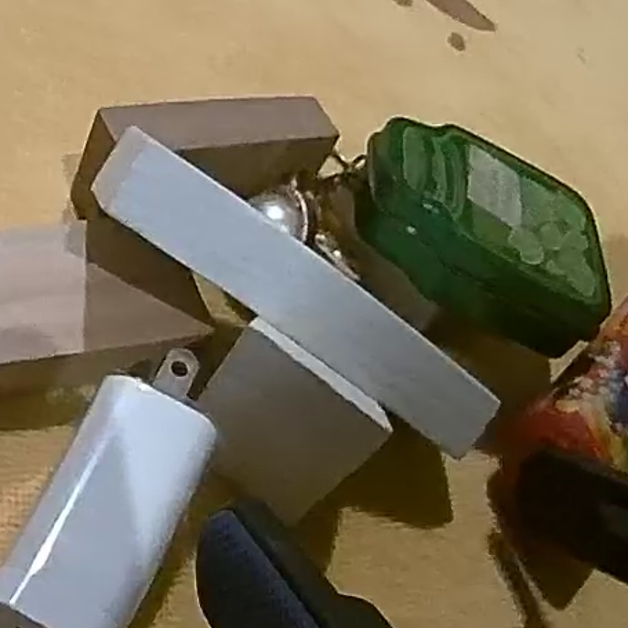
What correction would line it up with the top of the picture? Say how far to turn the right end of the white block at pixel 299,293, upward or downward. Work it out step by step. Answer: Ends: right 480,435; left 107,159
Result: turn it 36° up
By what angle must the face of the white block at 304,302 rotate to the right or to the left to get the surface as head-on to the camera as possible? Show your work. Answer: Normal (right, down, forward): [0.32, 0.28, -0.91]
Result: turn it 19° left
